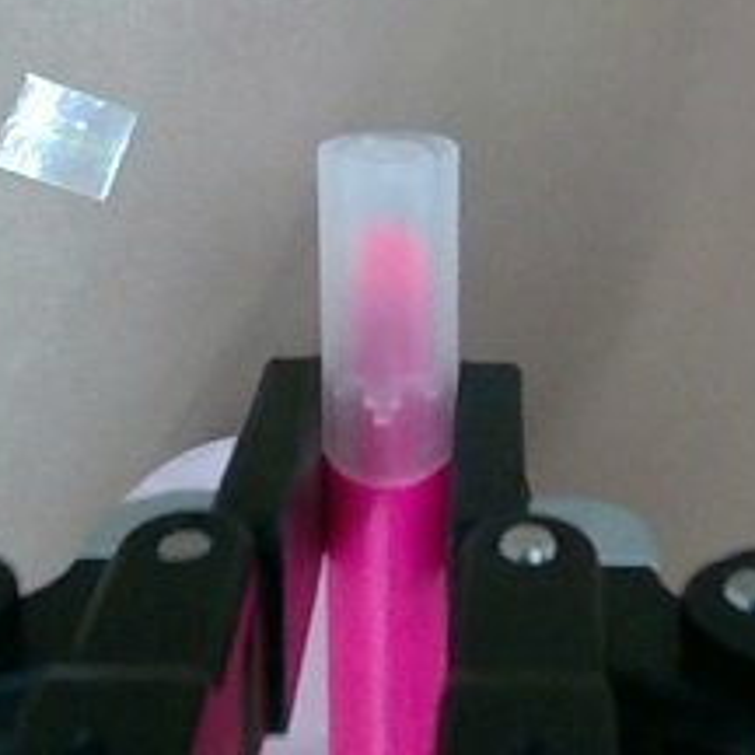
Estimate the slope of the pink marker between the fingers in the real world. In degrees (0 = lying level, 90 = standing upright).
1°

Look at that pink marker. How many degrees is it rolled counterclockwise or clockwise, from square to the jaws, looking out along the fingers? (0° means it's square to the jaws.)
0°

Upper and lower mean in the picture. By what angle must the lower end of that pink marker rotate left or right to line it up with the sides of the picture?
0°

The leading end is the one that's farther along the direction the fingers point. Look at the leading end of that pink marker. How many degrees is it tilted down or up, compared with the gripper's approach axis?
Up by 74°

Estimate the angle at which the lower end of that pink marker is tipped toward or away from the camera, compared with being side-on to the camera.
Away by 10°

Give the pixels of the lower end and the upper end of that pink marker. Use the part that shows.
<388, 754> and <388, 134>

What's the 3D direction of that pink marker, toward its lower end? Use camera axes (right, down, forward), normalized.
x=0.01, y=0.99, z=0.13

